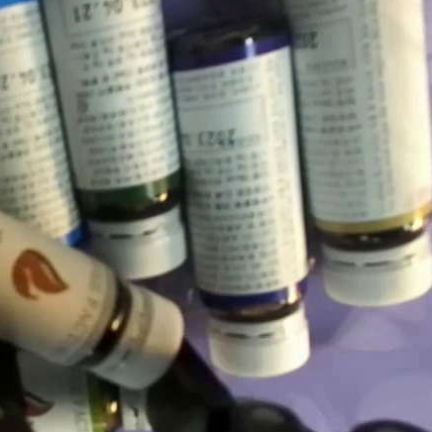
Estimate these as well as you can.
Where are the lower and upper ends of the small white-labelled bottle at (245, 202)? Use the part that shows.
(258, 377) and (231, 20)
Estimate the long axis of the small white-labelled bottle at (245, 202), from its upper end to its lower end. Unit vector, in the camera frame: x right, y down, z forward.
[0.10, 0.95, 0.29]
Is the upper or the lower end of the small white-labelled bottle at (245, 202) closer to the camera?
The upper end
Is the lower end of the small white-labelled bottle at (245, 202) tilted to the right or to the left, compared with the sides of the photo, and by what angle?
4° to the right
